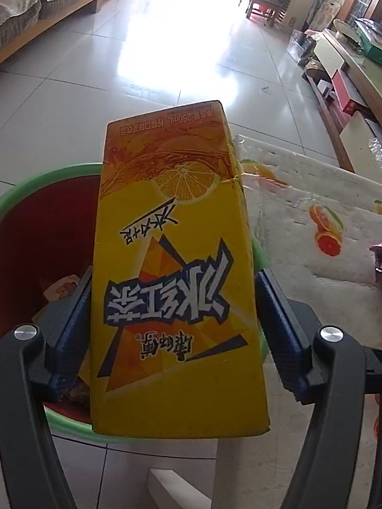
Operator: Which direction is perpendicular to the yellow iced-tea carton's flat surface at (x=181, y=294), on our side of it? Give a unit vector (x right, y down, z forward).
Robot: (-0.19, -0.36, -0.91)
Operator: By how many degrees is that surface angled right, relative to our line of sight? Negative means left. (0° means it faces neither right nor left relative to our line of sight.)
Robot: -13
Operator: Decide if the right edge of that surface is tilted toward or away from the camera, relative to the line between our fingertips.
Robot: Toward
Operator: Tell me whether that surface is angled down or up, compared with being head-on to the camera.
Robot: Up
